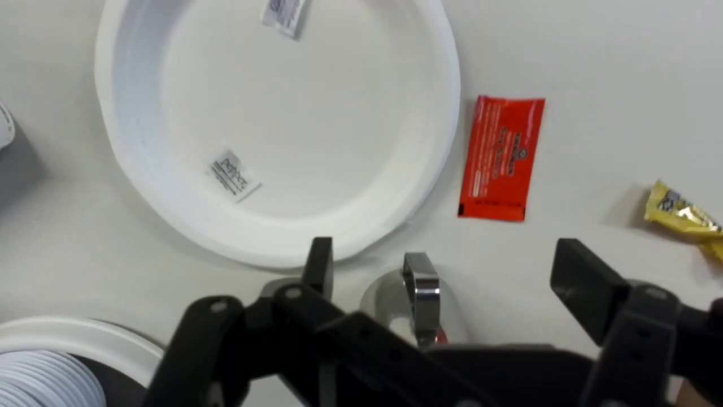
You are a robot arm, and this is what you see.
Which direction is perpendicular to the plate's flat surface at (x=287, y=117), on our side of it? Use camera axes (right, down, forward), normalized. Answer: x=0.00, y=0.28, z=-0.96
